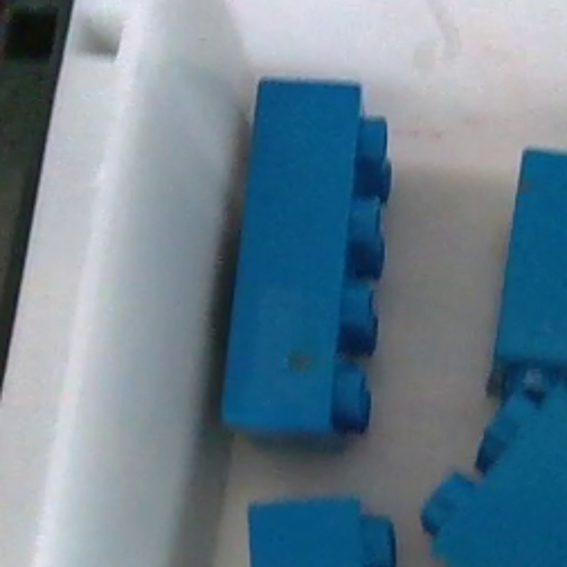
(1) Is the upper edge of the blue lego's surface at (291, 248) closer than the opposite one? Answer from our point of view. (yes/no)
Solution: no
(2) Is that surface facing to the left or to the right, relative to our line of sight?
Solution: left
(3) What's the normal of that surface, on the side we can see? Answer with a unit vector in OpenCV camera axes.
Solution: x=-0.17, y=-0.32, z=-0.93
